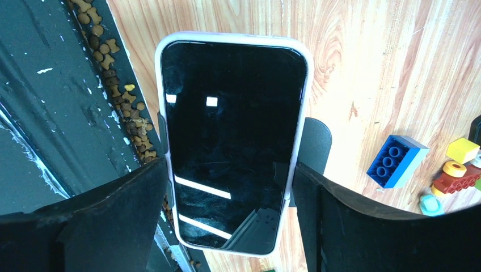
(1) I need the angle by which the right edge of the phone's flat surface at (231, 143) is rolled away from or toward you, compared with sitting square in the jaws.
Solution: 10 deg toward me.
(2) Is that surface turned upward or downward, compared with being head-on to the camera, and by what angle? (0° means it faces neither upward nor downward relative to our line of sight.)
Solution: 31 deg downward.
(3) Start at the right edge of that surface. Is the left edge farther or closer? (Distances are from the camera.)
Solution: Farther.
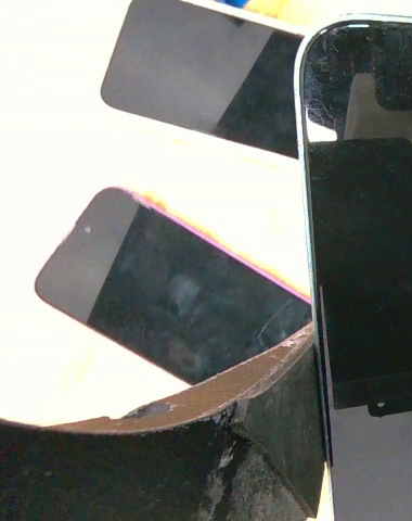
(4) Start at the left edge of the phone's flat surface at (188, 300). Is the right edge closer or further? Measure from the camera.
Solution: Closer.
